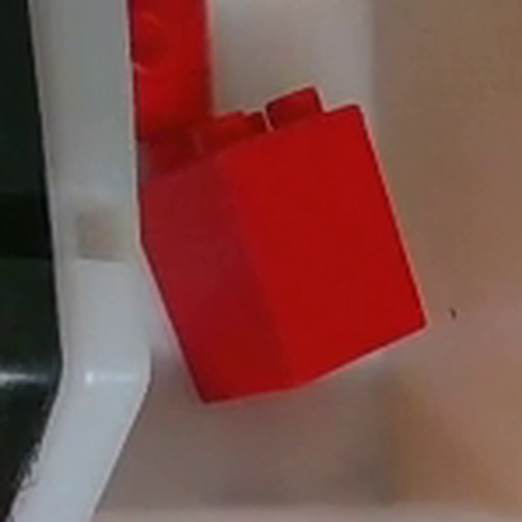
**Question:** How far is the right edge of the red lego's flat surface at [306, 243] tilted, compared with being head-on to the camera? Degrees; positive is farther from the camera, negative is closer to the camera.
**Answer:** 34

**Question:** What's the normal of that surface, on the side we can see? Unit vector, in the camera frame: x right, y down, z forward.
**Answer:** [0.52, -0.15, -0.84]

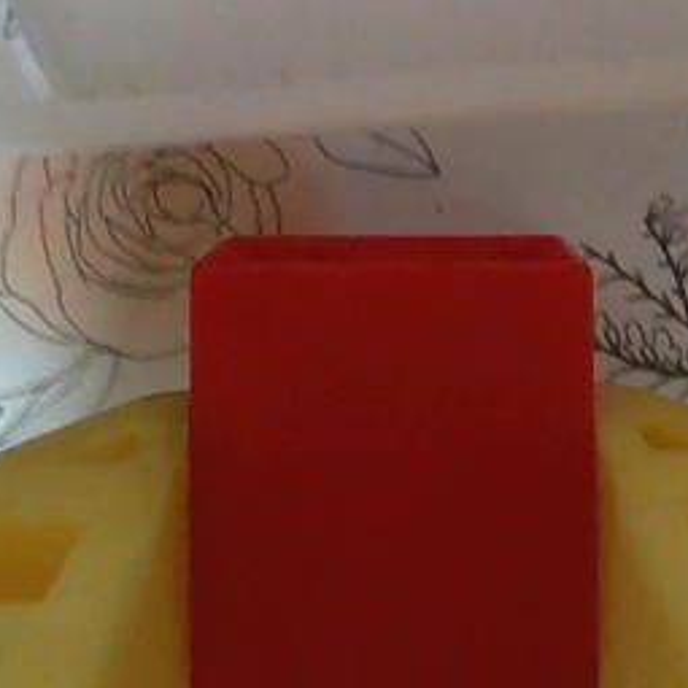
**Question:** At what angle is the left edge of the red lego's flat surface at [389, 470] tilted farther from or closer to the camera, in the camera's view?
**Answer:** Farther by 2°.

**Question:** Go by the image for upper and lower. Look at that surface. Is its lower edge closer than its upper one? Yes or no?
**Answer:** No.

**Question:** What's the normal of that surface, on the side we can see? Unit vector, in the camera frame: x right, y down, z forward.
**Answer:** [-0.07, 0.24, -0.97]

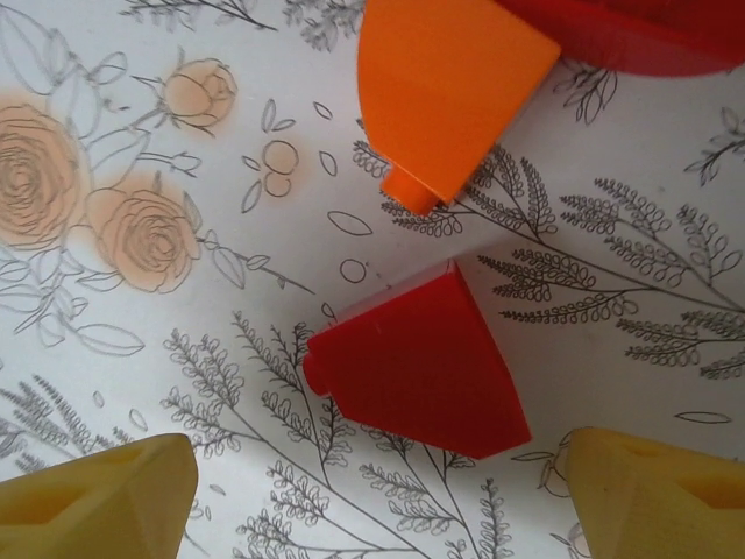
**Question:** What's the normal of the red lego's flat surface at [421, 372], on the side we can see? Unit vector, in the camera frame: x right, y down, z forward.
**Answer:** [-0.15, 0.17, -0.97]

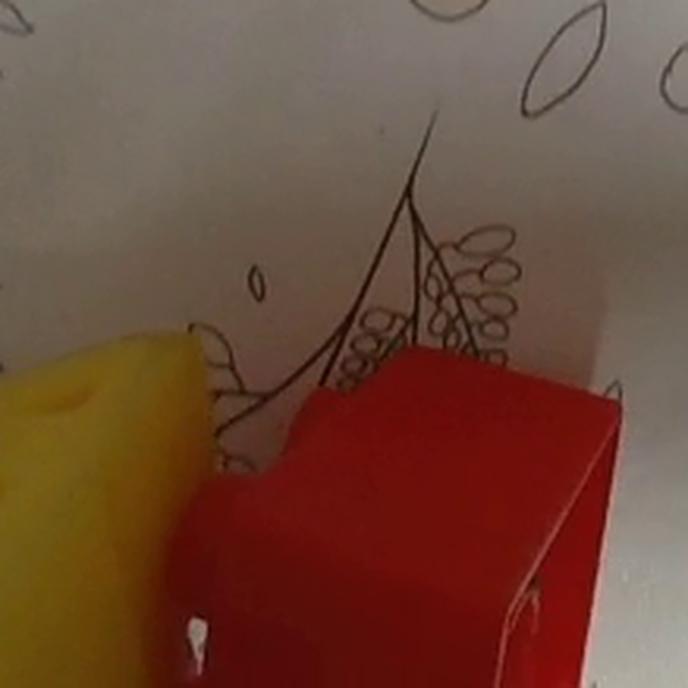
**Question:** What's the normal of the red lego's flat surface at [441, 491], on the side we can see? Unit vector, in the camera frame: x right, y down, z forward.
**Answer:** [0.11, -0.91, -0.41]

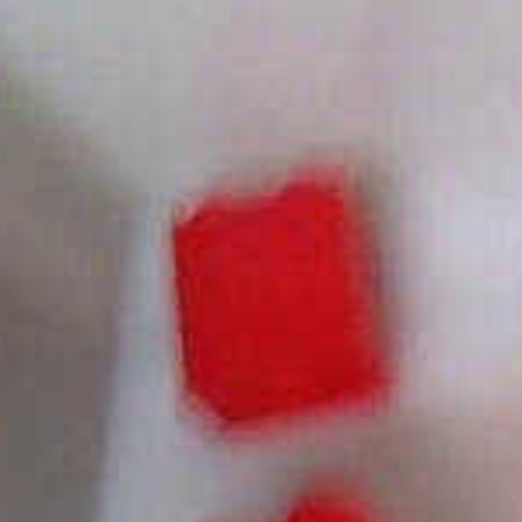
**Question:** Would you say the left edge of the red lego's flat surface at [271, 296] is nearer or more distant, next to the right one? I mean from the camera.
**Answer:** More distant.

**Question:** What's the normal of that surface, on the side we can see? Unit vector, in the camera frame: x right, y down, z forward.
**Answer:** [-0.34, -0.45, -0.82]

